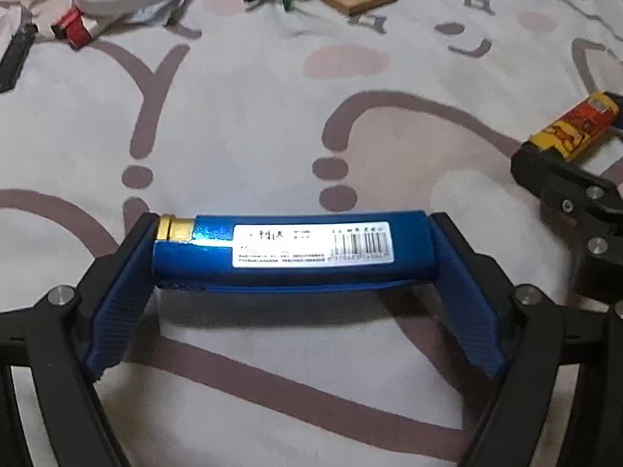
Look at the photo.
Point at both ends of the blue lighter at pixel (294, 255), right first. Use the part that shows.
(435, 244) and (152, 253)
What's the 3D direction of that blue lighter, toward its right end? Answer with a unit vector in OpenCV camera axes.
x=1.00, y=-0.04, z=0.07
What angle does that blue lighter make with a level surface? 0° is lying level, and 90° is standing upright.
1 deg
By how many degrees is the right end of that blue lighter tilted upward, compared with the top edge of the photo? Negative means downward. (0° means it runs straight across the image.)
2
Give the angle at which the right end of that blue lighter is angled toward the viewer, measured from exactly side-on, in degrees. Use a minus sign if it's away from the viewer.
-1
